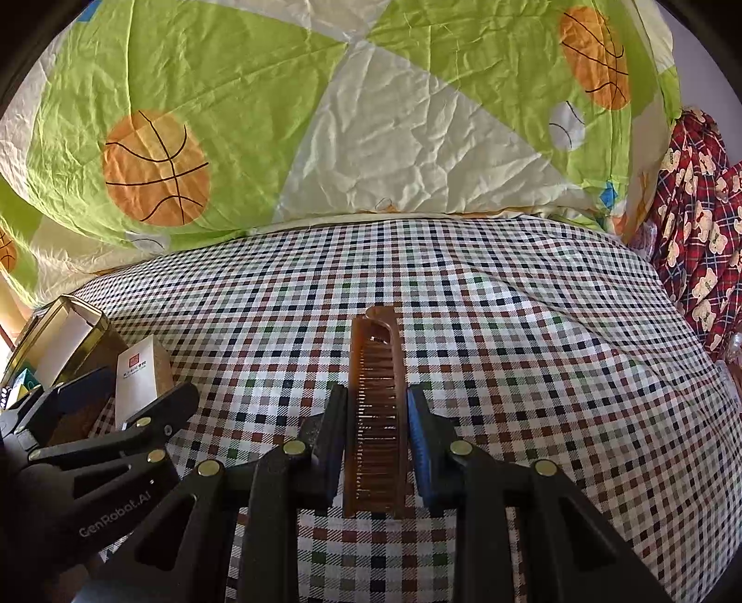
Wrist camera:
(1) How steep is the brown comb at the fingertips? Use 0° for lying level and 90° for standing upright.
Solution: 9 deg
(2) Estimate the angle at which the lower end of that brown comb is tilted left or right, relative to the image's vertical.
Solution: right by 1 deg
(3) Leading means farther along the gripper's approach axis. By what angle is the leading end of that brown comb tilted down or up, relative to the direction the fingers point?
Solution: up by 40 deg
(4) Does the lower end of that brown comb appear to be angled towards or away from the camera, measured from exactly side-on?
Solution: towards the camera
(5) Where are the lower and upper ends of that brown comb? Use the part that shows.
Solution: (379,518) and (376,306)
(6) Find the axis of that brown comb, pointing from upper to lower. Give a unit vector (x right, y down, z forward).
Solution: x=0.00, y=0.78, z=-0.63
